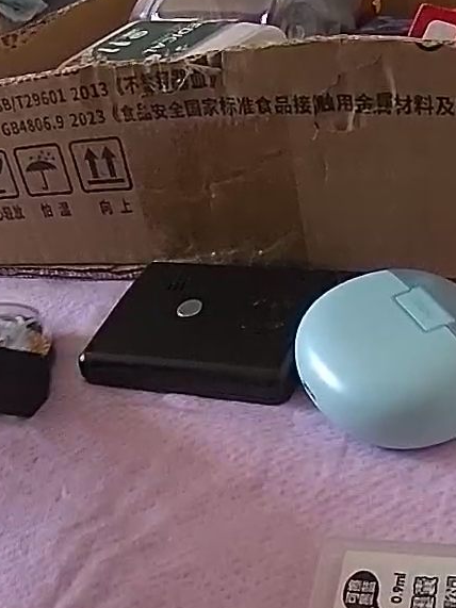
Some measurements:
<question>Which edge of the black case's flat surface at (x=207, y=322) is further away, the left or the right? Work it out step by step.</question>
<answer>Normal (right, down, forward): [-0.22, -0.78, -0.59]
Result: left</answer>
